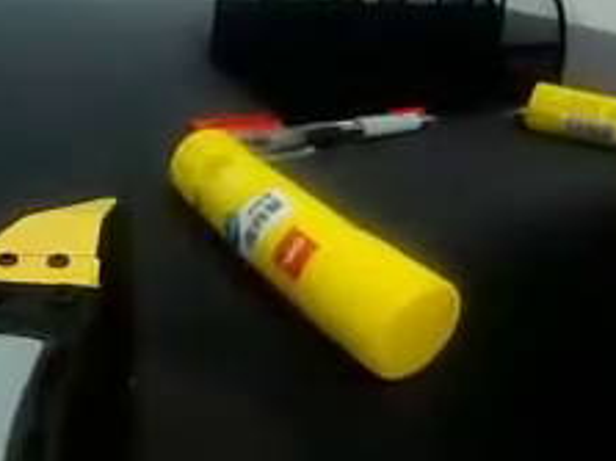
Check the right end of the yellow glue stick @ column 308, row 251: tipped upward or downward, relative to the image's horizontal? downward
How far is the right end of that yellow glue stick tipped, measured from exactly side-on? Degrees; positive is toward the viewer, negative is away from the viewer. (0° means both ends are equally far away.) 46
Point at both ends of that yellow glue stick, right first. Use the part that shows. column 443, row 347 and column 183, row 142
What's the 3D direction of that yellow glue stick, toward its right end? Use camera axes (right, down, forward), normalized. x=0.57, y=0.45, z=-0.69
